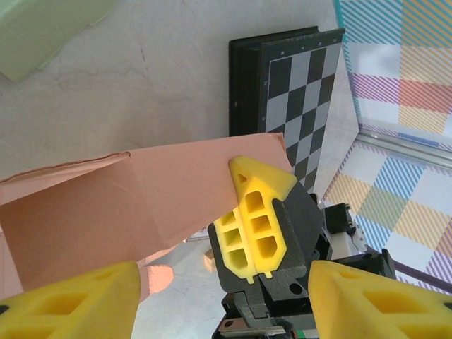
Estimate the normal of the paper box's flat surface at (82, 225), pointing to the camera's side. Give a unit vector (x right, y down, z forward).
(0.05, -0.09, -0.99)

